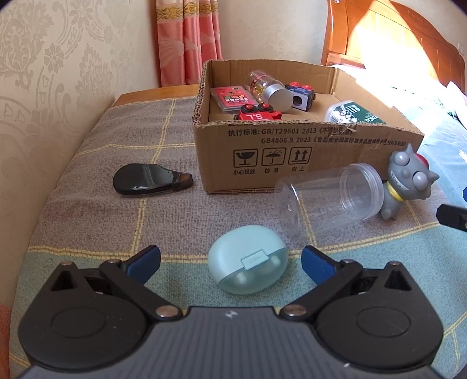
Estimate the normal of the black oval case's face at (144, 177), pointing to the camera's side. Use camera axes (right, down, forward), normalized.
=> (0.04, -0.64, -0.77)
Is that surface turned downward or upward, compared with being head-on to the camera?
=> Up.
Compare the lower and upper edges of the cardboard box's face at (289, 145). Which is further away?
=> Lower.
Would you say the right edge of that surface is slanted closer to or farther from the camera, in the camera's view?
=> Farther.
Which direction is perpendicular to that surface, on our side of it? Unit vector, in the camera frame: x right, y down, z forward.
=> (0.09, 0.73, -0.68)
